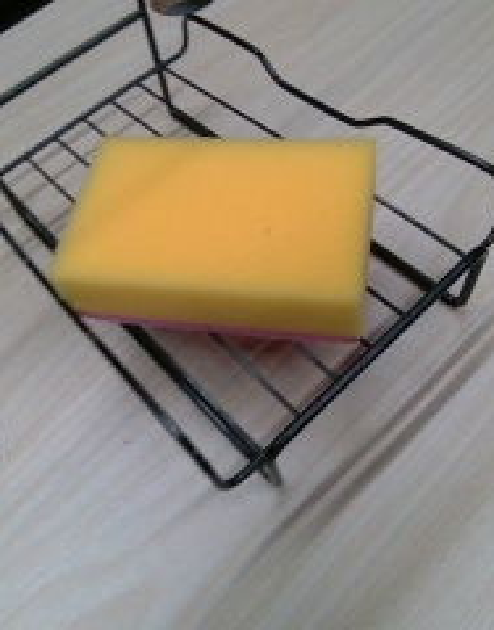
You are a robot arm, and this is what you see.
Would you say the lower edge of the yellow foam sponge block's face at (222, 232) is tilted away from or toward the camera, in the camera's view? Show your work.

Normal (right, down, forward): x=-0.11, y=-0.48, z=-0.87
Result: Toward.

